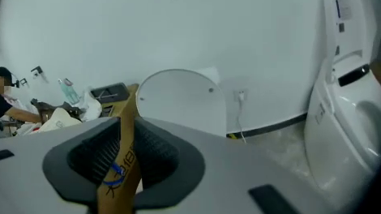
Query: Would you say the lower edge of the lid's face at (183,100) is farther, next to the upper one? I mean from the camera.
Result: yes
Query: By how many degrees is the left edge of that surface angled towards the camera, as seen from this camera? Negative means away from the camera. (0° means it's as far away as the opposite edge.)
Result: -8
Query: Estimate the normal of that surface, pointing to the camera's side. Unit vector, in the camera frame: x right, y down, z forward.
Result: x=-0.07, y=0.62, z=-0.78
